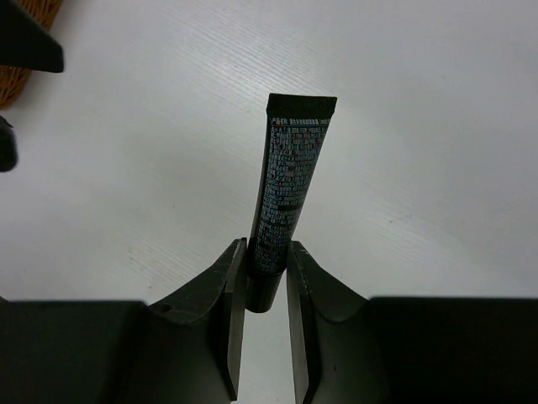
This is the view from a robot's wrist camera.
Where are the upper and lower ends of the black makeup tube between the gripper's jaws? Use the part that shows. x=307, y=91 and x=254, y=311
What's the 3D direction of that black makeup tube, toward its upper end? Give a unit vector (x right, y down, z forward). (0.19, -0.86, -0.47)
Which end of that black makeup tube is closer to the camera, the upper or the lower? The upper end.
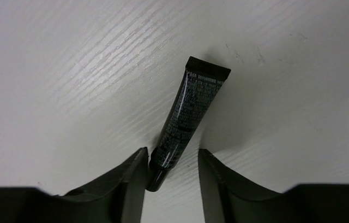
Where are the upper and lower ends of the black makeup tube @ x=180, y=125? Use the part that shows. x=212, y=61 and x=148, y=190
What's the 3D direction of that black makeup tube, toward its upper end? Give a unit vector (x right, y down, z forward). (0.39, -0.85, -0.36)
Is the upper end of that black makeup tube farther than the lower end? Nope.
